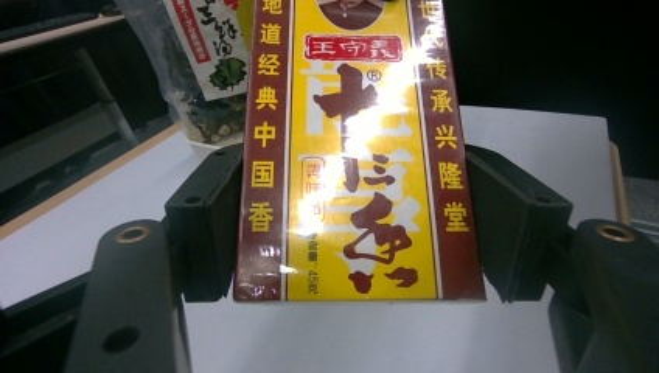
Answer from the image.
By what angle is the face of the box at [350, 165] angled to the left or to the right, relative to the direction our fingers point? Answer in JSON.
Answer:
{"direction": "right", "degrees": 2}
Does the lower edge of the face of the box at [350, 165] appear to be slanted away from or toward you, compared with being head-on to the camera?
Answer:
Toward
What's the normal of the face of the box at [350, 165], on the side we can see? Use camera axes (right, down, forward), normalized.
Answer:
[0.03, -0.32, -0.95]
